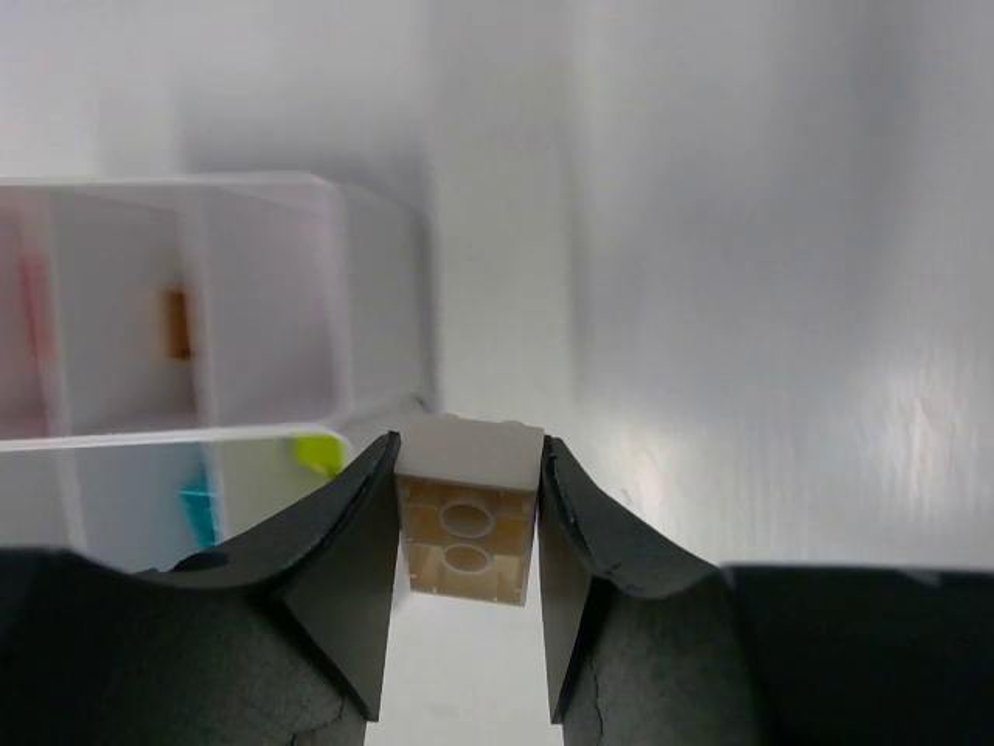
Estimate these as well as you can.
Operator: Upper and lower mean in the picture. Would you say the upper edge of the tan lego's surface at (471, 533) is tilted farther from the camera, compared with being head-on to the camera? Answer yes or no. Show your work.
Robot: Normal (right, down, forward): [-0.13, 0.60, -0.79]
Result: no
